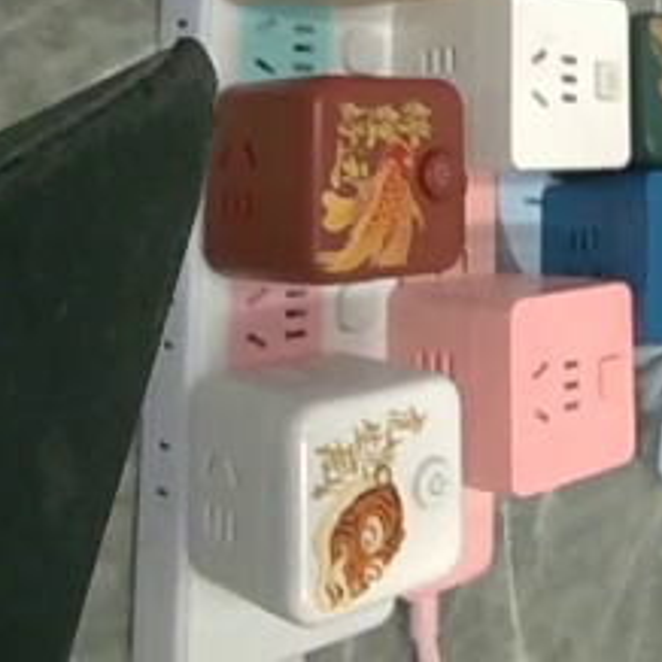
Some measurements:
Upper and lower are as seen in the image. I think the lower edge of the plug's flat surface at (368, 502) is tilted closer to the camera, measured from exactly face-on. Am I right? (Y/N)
N
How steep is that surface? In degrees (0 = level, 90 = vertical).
1°
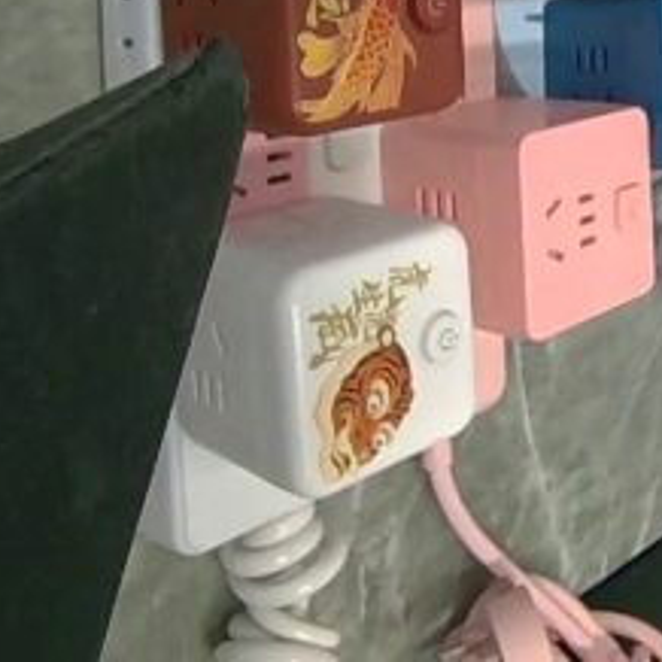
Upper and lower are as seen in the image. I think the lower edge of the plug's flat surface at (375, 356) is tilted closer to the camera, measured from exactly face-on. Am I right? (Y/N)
N
